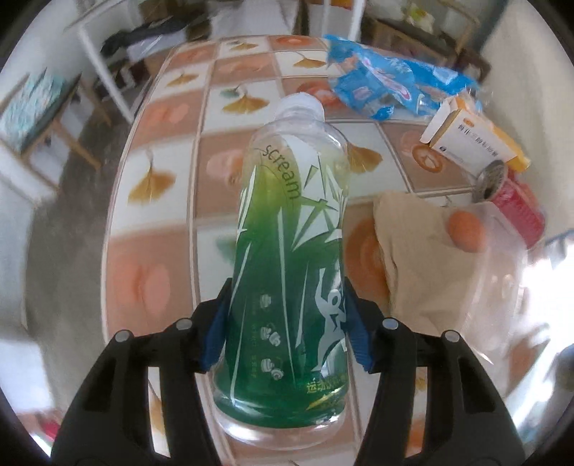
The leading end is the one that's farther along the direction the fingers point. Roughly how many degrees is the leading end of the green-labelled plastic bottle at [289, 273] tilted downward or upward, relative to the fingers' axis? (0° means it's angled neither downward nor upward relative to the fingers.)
54 degrees up
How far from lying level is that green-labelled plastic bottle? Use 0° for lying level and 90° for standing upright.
1 degree
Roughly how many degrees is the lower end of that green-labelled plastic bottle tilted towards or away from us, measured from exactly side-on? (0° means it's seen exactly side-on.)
19 degrees towards
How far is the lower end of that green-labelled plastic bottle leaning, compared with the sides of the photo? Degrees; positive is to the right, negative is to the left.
-4
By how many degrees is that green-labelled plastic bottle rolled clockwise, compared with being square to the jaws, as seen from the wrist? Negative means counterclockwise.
4
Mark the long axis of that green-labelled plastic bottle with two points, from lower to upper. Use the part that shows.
[277, 449] and [299, 93]
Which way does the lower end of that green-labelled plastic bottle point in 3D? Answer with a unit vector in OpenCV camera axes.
(-0.06, 0.94, -0.33)
